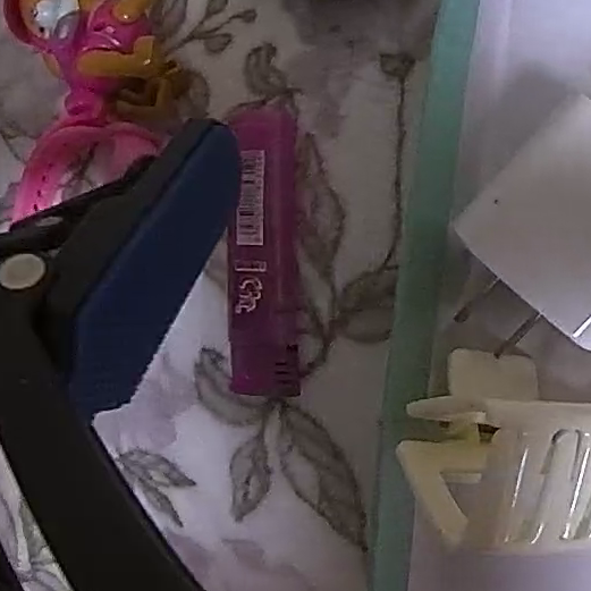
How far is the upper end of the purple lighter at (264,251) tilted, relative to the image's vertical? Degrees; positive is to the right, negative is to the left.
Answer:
1
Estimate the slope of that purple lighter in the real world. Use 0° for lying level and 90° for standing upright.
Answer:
0 degrees
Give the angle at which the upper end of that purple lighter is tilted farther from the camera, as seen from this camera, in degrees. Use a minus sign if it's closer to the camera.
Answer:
4
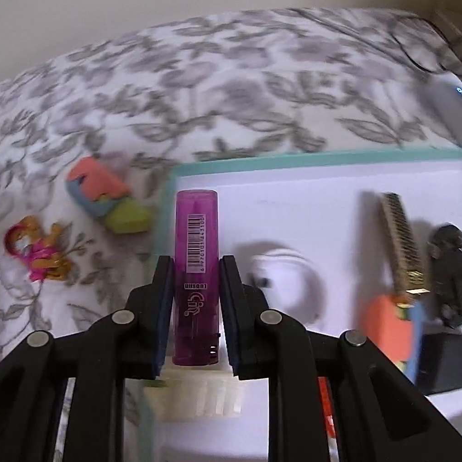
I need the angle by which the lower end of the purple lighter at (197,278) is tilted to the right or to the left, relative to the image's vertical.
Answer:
1 degree to the left
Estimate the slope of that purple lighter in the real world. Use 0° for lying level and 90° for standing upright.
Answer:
9 degrees
